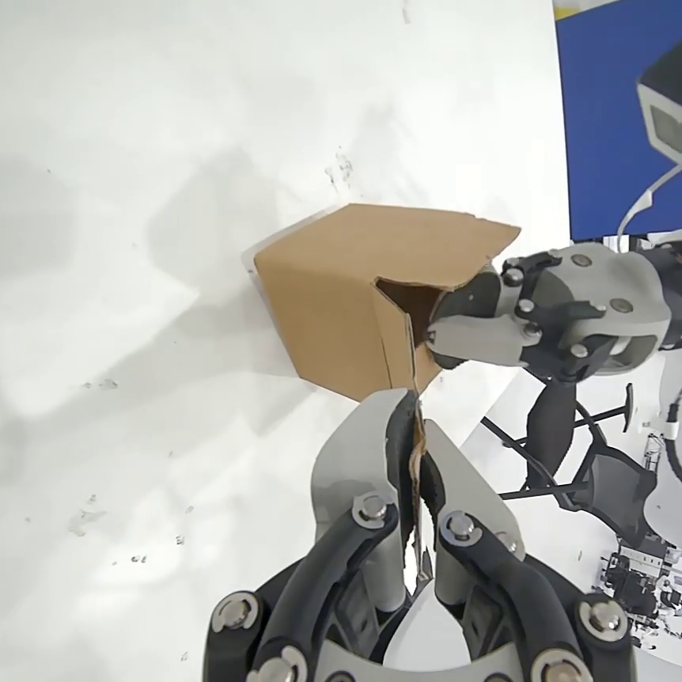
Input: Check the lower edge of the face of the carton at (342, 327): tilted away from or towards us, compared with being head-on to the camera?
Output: away from us
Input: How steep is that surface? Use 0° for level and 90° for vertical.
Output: 89°
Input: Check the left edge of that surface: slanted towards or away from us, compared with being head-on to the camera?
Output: away from us
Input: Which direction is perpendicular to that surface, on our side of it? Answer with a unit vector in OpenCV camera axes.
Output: [-0.68, 0.46, -0.57]
